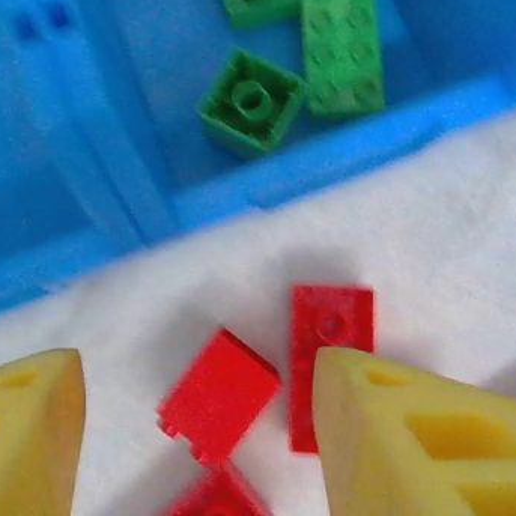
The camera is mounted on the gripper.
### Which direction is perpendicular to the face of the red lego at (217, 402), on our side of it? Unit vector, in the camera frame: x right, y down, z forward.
(0.16, 0.04, -0.99)

